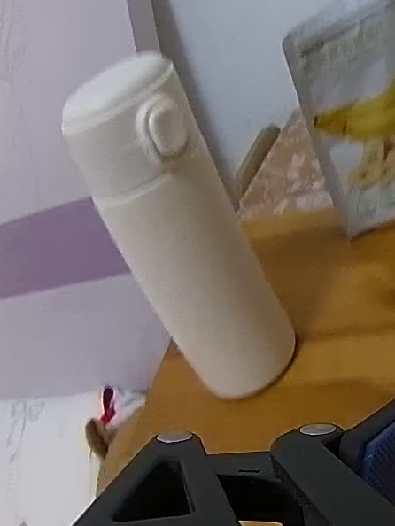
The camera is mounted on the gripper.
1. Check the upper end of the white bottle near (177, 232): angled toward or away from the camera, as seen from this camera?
Toward
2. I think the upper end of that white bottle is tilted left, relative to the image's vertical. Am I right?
Yep
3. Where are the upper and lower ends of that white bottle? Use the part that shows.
(107, 68) and (265, 387)
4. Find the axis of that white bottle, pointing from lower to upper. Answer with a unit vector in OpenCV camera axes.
(-0.43, -0.75, -0.51)
